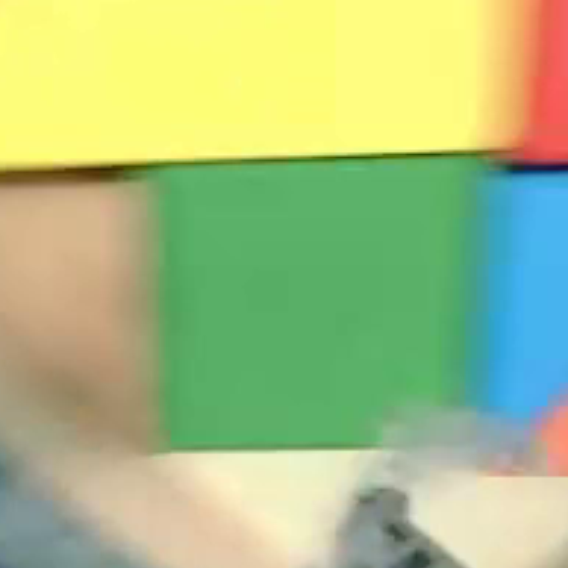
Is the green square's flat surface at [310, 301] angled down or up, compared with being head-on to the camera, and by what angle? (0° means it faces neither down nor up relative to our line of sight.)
Down by 22°
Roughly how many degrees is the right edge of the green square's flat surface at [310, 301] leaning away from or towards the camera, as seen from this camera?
Away by 9°
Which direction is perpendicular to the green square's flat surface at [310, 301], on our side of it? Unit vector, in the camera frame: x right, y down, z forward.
x=0.12, y=0.36, z=-0.92
